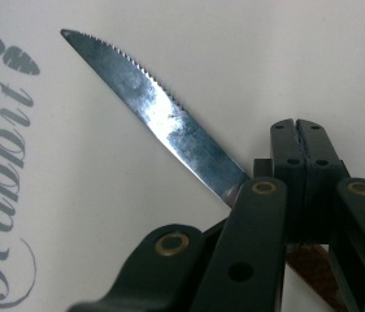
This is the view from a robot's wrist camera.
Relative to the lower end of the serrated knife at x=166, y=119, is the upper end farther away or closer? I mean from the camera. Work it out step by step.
Ends: upper x=71, y=23; lower x=240, y=194
Axis, lower to upper (right, down, forward): (-0.68, -0.72, 0.17)
Result: farther away
